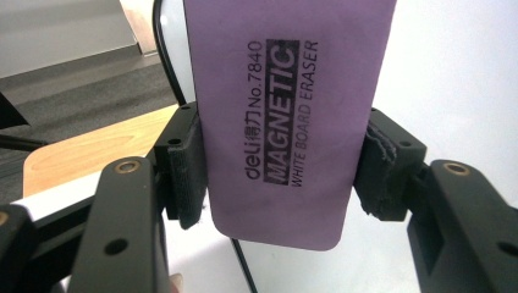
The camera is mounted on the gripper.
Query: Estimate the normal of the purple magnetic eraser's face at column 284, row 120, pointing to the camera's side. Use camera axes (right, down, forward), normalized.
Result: x=-0.14, y=0.44, z=-0.89
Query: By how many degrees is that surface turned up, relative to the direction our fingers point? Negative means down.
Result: -9
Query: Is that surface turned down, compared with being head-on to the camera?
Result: yes
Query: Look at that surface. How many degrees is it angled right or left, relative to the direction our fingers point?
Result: 8 degrees left
